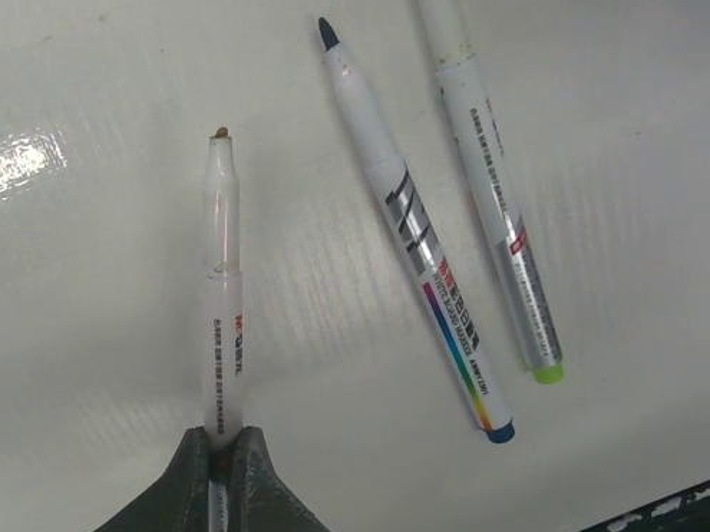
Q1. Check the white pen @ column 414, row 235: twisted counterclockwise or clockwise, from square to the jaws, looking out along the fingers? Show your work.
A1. Ends: upper column 319, row 19; lower column 504, row 442
Axis, lower to upper (right, down, forward): x=-0.42, y=-0.85, z=-0.33
Fingers: x=-0.13, y=-0.64, z=0.76
Result: CCW

